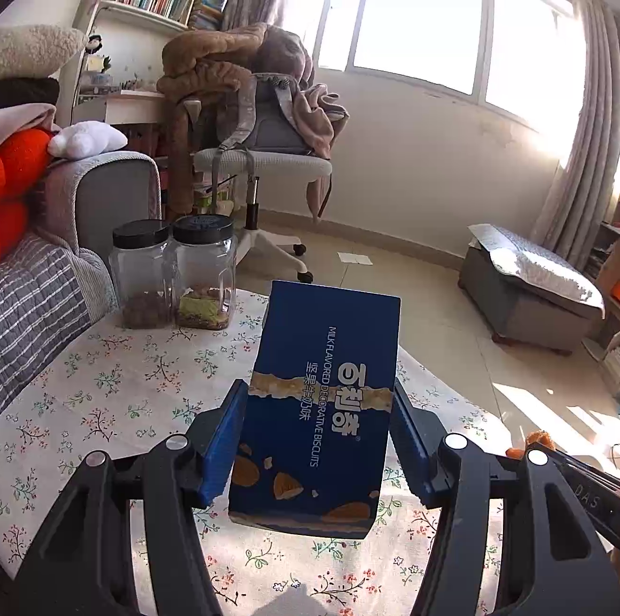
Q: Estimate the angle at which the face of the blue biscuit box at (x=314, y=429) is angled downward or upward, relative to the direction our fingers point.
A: Up by 40°
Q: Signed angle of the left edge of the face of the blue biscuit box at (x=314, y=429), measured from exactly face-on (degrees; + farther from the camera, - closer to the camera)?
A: -1
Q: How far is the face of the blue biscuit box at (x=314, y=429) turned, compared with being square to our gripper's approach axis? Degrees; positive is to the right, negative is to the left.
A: 0
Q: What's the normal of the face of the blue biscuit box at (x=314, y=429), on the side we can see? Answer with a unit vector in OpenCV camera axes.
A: x=0.00, y=-0.44, z=-0.90
